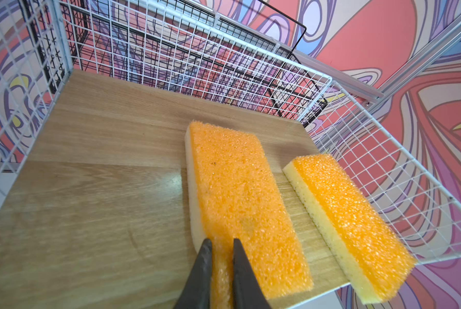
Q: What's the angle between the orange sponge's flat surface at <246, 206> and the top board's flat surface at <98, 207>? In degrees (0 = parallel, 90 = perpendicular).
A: 3°
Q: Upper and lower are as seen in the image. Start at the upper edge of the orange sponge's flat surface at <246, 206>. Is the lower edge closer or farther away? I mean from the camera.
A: Closer
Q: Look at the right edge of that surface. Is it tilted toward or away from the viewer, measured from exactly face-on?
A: Away
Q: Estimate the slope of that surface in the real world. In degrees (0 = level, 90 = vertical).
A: 3°
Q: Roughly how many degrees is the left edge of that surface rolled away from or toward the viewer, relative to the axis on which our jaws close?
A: Toward by 25°
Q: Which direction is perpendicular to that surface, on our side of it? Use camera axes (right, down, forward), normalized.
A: (0.47, -0.60, -0.65)
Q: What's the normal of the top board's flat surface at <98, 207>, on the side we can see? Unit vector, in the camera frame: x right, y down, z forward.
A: (0.42, -0.61, -0.67)
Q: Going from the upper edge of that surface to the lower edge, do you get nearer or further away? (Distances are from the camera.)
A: Nearer
